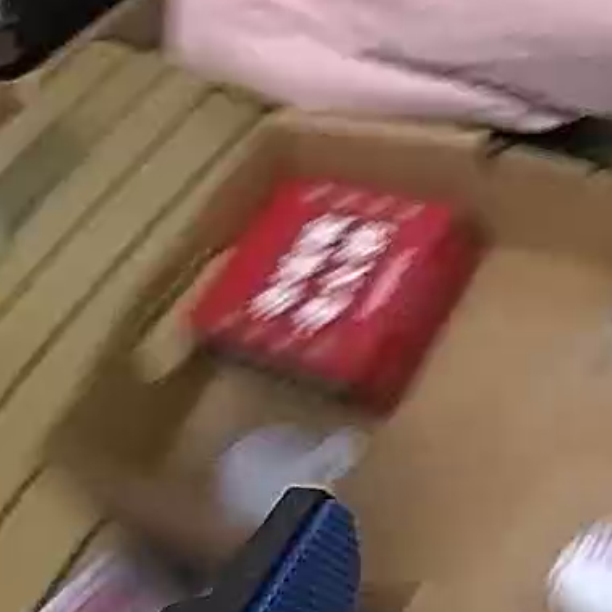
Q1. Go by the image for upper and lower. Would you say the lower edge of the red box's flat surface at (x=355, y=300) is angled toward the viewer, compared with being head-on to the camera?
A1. yes

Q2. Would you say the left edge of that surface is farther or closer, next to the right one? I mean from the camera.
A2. farther

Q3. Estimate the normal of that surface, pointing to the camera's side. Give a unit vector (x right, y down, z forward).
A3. [-0.36, -0.63, -0.69]

